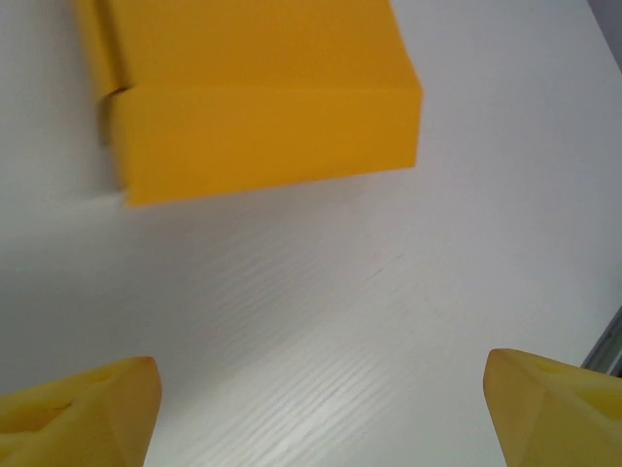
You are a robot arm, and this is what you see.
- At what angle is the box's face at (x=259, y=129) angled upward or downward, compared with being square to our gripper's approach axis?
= 2 degrees up
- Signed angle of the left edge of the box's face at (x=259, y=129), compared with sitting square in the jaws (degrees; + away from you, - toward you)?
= -34
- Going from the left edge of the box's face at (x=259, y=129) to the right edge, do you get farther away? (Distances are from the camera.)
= yep
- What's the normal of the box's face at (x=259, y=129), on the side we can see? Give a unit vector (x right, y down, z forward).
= (0.55, 0.35, -0.76)
